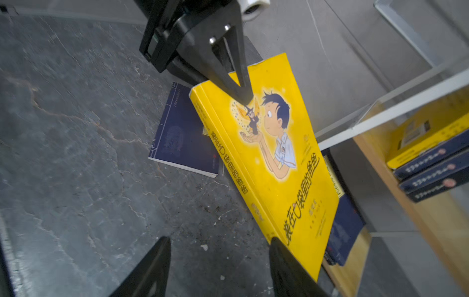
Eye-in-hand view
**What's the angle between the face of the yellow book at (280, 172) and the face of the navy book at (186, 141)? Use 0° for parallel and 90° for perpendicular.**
18 degrees

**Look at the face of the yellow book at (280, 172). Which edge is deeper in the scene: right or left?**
The right edge

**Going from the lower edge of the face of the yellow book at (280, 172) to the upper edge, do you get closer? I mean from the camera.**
No

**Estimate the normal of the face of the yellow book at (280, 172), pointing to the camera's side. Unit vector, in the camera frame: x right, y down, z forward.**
(0.64, -0.20, -0.74)

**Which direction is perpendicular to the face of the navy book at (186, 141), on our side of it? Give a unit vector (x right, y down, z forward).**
(0.45, -0.46, -0.77)

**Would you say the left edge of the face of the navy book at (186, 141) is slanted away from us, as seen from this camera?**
No

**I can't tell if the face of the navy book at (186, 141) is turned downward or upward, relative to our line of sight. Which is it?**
Upward

